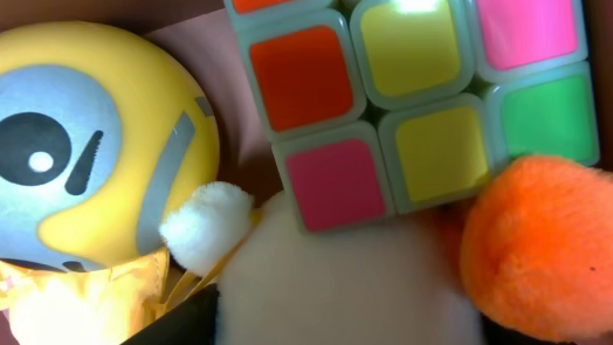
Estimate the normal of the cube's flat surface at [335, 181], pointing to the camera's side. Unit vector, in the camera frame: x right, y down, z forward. x=-0.19, y=0.28, z=-0.94
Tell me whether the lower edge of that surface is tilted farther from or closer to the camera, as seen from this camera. farther from the camera
